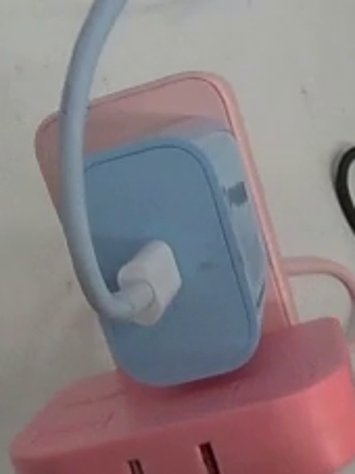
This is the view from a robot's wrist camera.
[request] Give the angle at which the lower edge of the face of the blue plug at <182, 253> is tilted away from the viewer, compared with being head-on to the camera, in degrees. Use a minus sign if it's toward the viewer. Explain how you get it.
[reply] Normal (right, down, forward): [-0.19, 0.12, -0.98]
Result: 8
